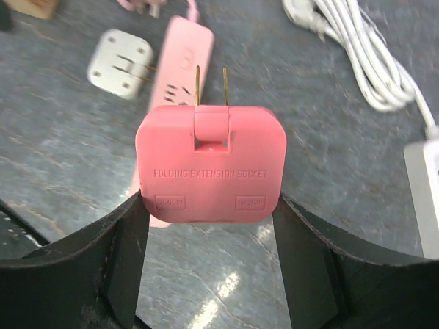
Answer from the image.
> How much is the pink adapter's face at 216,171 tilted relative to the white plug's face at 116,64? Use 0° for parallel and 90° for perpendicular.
28 degrees
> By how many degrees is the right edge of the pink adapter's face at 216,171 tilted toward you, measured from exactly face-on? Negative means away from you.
-1
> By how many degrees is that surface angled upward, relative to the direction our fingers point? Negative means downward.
26
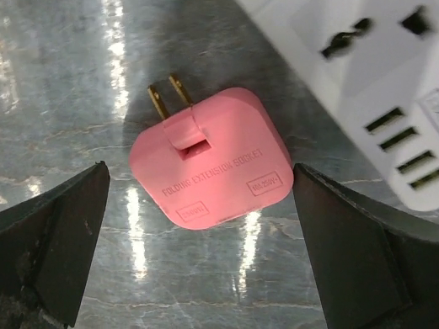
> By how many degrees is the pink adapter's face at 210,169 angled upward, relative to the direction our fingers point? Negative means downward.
23
